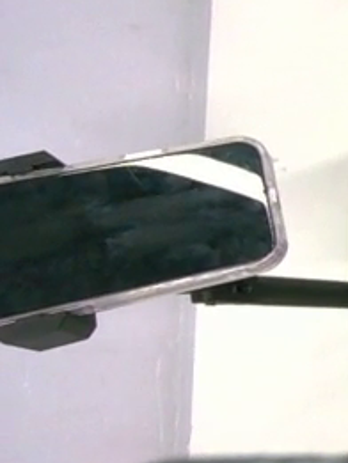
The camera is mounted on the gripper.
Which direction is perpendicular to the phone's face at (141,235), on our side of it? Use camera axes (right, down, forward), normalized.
x=-0.36, y=-0.30, z=-0.88

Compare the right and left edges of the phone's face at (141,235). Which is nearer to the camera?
the right edge

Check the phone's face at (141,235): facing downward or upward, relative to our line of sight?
upward

